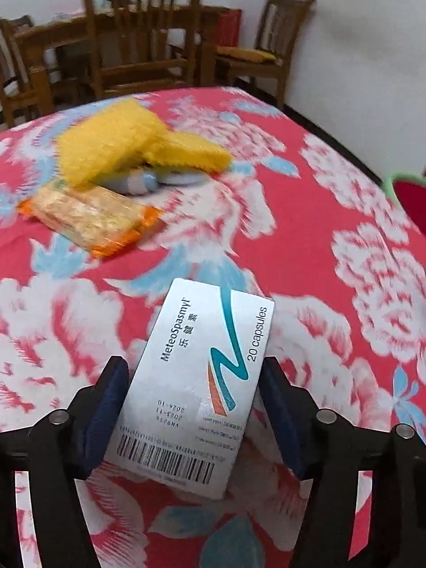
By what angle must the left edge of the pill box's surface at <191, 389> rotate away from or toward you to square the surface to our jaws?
turn it toward me by 3°

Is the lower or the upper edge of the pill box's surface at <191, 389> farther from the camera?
upper

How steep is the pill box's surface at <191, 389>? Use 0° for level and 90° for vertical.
6°

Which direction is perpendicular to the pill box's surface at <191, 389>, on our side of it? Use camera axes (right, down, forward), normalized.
x=0.02, y=-0.52, z=-0.86

